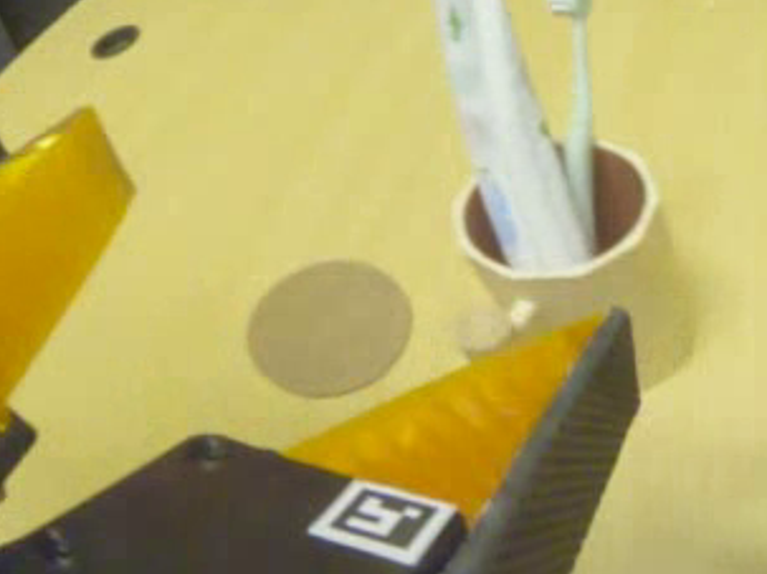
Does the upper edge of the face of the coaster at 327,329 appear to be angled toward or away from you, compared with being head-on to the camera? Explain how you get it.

Normal (right, down, forward): (-0.36, -0.57, -0.73)
Result: Away from me

